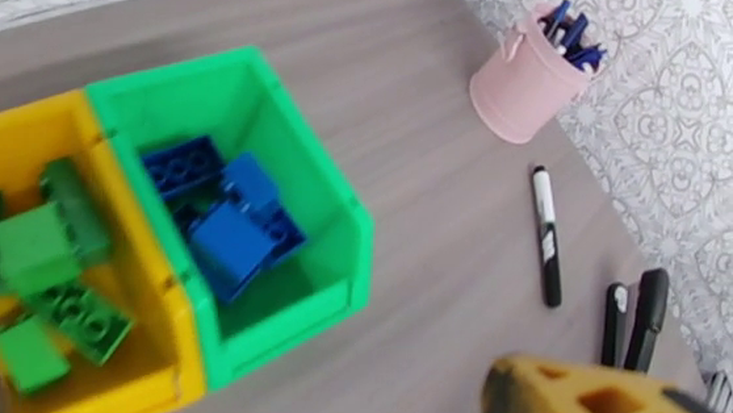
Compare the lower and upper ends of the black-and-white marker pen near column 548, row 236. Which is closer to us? The lower end.
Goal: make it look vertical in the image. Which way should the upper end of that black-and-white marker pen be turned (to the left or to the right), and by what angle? Turn it 5 degrees to the right.
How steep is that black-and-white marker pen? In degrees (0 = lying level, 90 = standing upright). 1 degree.
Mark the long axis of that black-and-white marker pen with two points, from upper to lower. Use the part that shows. column 539, row 166 and column 552, row 307
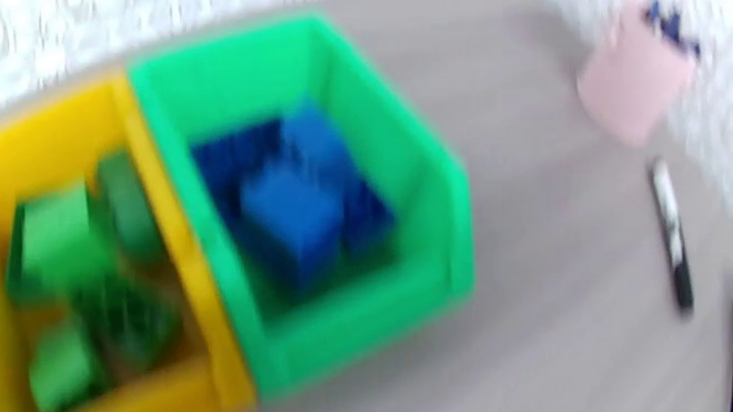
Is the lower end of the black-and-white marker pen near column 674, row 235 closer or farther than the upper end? Closer.
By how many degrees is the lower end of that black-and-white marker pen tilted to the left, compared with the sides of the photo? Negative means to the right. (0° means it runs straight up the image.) -11
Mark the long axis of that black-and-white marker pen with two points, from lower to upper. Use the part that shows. column 685, row 313 and column 655, row 159
